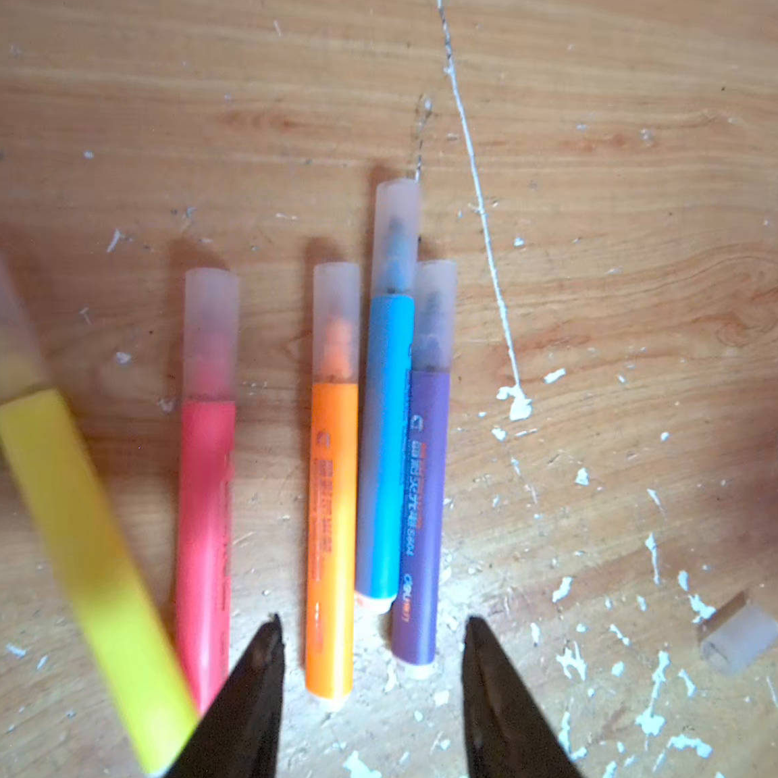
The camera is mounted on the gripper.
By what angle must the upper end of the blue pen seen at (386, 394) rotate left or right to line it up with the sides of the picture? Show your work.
Ends: upper (398, 178); lower (374, 611)
Result: Turn it 3 deg left.
